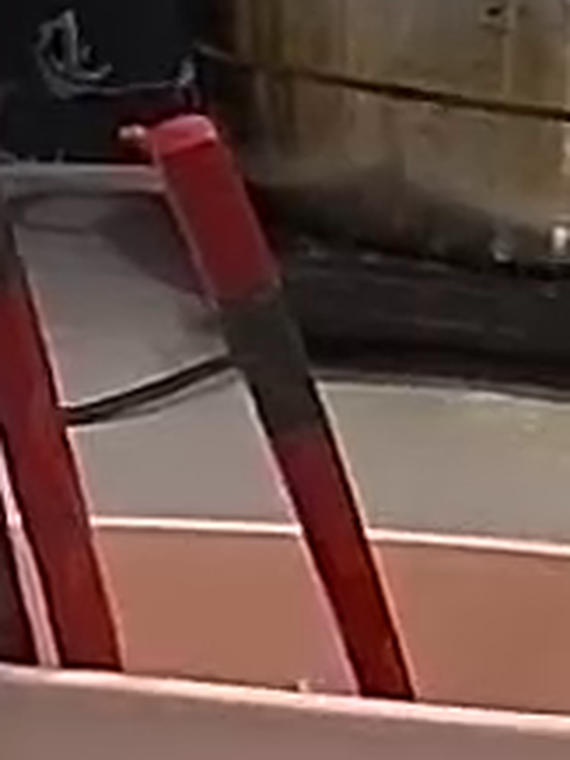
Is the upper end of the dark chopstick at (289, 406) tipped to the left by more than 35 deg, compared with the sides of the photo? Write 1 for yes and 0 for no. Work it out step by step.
Ends: upper (171, 115); lower (391, 703)
Result: 0
